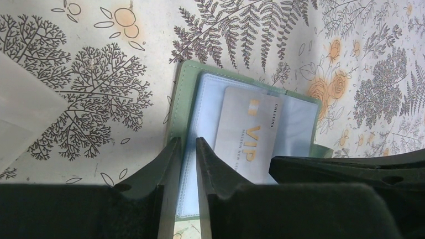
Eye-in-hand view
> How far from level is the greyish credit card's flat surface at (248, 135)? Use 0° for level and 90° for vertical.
4 degrees
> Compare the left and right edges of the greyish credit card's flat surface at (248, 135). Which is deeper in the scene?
Right
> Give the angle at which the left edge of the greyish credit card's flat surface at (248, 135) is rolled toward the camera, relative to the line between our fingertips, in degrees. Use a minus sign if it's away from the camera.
28
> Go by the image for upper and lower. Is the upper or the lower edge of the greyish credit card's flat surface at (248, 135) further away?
Lower
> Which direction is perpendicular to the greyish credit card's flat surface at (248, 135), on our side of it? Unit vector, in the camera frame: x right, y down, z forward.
(0.54, 0.15, -0.83)
